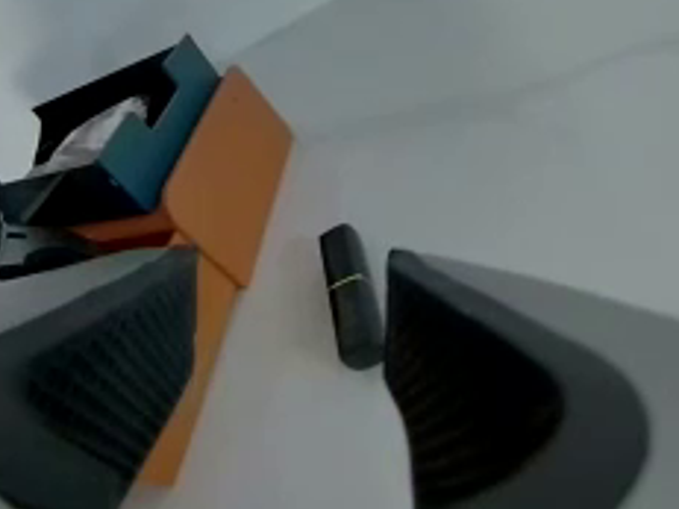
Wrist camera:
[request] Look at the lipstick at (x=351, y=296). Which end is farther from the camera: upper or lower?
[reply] Upper
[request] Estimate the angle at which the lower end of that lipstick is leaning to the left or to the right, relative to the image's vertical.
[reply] 11 degrees right
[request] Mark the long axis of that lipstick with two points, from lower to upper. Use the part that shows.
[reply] (x=366, y=370) and (x=337, y=225)
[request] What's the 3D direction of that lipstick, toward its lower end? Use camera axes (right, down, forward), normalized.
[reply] [0.15, 0.80, -0.58]
